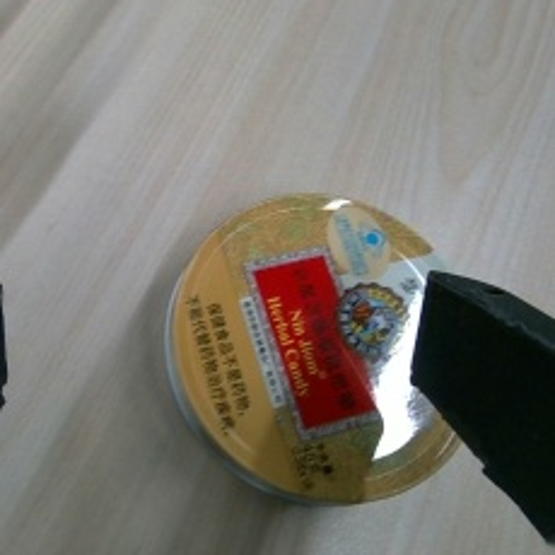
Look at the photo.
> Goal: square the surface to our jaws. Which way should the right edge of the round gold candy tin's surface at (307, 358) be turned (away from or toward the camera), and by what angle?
turn it 3° toward the camera
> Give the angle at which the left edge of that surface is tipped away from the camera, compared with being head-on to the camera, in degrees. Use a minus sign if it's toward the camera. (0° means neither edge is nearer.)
-18
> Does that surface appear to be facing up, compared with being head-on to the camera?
yes
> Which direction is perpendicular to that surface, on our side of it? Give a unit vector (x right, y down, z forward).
[0.25, -0.34, -0.91]
